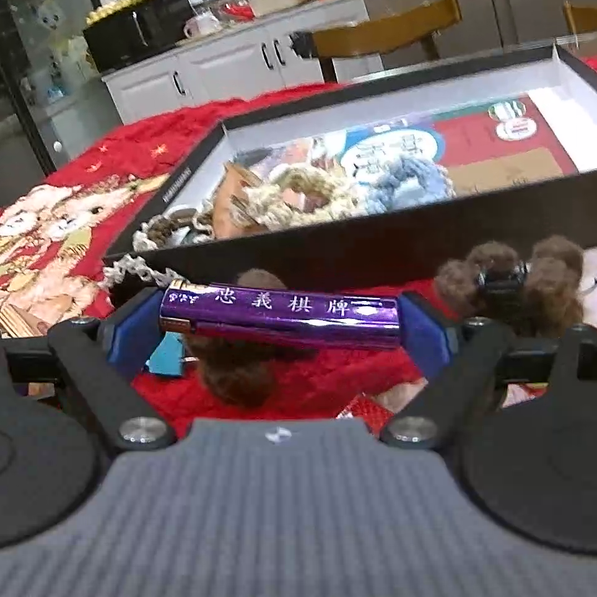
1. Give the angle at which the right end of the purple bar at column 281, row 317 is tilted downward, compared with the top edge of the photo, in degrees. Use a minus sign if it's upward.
6
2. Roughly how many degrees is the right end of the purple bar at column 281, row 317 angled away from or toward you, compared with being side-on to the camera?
3 degrees toward
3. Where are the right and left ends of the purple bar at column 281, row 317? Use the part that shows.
column 401, row 326 and column 160, row 302
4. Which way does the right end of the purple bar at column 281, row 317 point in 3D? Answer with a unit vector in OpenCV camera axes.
[1.00, 0.09, -0.01]
